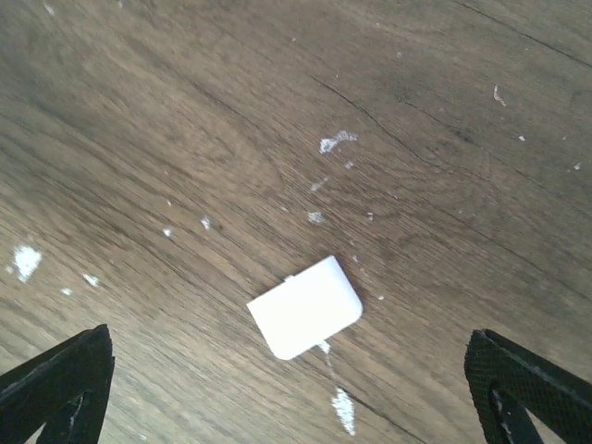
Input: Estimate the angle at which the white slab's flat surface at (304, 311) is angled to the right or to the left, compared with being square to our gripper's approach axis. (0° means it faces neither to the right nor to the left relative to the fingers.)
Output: left by 3 degrees
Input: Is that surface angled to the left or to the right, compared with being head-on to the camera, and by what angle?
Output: left by 2 degrees
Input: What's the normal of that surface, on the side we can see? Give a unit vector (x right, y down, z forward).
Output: [-0.06, -0.09, -0.99]
